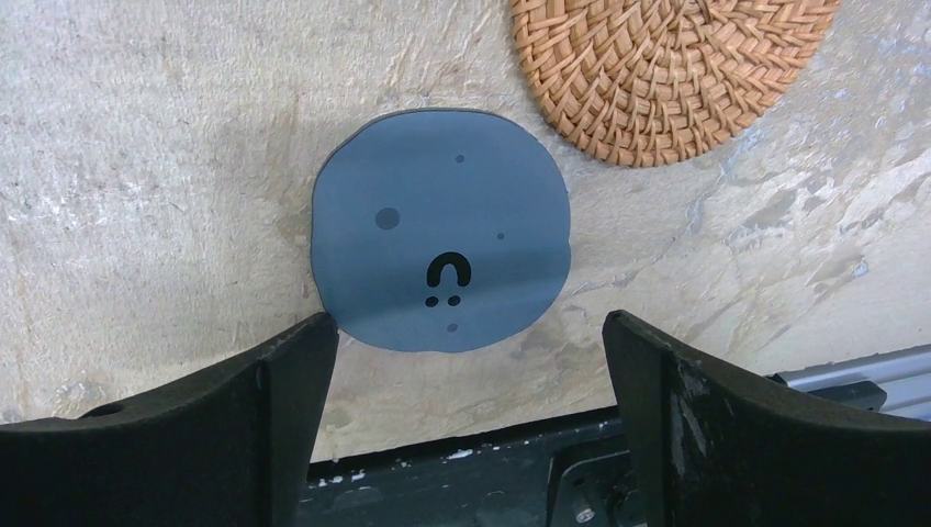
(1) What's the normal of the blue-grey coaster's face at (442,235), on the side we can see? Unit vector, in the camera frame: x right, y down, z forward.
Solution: x=0.25, y=0.50, z=-0.83
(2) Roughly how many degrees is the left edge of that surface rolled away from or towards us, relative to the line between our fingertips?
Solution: Towards us by 16 deg.
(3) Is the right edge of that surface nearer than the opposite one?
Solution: Nope.
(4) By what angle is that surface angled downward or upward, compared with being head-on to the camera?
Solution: Downward by 28 deg.
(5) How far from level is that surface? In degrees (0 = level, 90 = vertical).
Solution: 0 deg.
